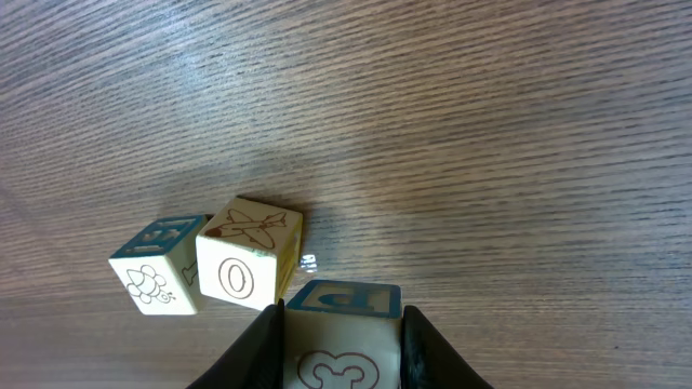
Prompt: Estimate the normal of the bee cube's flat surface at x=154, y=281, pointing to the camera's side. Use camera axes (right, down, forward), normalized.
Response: [-0.21, 0.45, -0.87]

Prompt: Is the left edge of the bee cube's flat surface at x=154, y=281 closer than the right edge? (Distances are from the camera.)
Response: No

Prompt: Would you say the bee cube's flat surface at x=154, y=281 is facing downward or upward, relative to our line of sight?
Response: Down

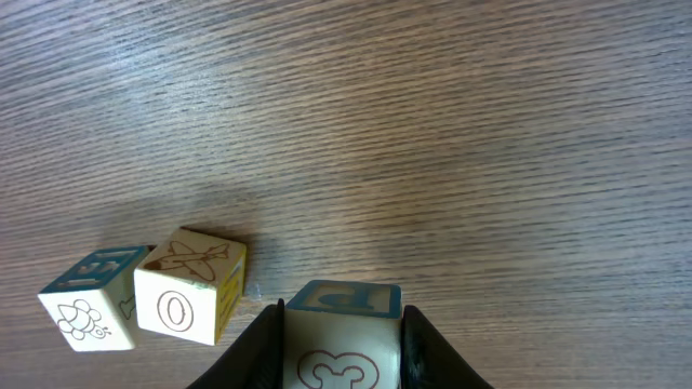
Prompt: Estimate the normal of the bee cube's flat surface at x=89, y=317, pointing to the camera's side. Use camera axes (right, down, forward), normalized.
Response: [-0.11, 0.39, -0.91]

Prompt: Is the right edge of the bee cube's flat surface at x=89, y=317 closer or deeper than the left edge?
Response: Closer

